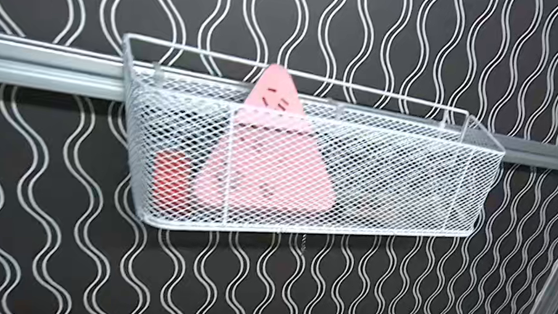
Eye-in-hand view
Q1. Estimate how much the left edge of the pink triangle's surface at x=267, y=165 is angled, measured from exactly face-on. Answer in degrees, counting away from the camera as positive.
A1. -17

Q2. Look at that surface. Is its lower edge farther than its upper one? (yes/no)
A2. yes

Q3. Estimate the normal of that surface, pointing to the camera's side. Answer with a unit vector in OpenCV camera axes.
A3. x=0.30, y=0.28, z=-0.91

